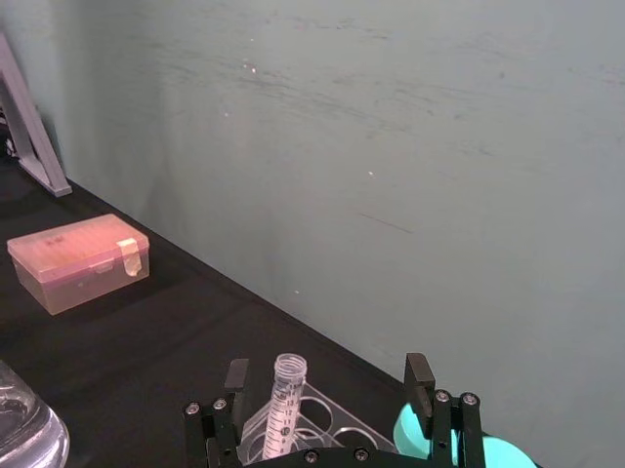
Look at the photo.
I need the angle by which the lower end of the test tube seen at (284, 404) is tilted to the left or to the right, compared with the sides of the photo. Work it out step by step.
Ends: lower (275, 460); upper (293, 354)
Result: 10° left
